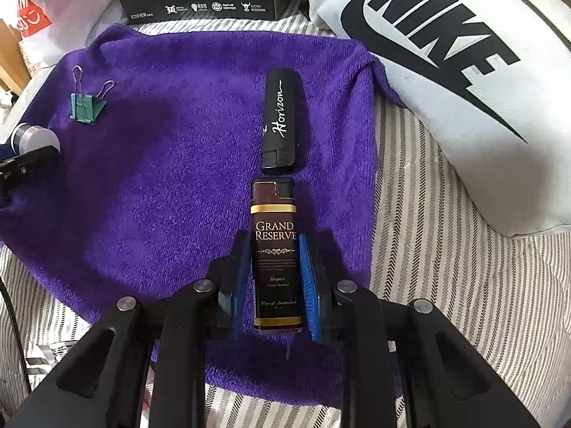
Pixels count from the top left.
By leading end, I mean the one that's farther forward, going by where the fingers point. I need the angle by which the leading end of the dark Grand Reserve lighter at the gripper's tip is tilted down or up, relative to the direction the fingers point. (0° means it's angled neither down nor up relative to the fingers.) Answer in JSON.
{"direction": "up", "degrees": 51}
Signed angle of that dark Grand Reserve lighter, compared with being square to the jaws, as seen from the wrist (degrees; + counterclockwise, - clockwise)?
3
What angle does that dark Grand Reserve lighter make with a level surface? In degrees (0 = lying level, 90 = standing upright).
1°
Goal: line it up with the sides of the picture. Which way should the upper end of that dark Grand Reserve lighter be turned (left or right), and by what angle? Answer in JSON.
{"turn": "right", "degrees": 2}
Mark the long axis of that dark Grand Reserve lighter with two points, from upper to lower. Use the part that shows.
(272, 178) and (277, 333)
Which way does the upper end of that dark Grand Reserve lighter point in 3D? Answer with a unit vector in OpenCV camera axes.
x=-0.05, y=-0.96, z=0.26
